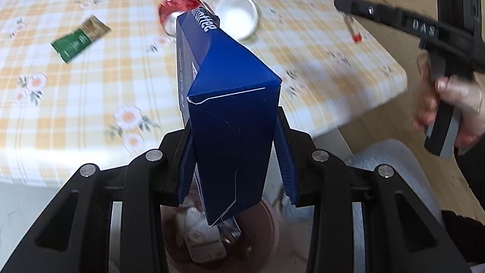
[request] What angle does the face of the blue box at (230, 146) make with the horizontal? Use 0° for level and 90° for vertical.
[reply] 69 degrees
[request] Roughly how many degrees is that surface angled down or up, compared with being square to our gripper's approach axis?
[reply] 8 degrees down
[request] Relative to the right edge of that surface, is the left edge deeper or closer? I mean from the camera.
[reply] closer
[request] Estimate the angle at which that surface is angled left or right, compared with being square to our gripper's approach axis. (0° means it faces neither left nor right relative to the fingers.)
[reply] 18 degrees right
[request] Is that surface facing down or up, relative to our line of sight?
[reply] down
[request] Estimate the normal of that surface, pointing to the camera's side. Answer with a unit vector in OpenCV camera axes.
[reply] [0.34, 0.66, -0.67]
